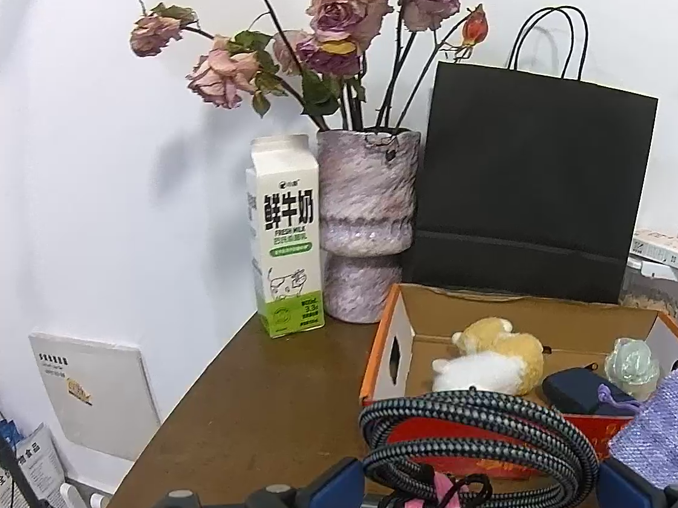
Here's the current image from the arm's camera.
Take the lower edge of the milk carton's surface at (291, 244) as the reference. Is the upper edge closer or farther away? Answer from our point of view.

Closer

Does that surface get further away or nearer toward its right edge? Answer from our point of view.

Further away

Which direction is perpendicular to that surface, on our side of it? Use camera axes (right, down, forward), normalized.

x=0.36, y=0.26, z=-0.89

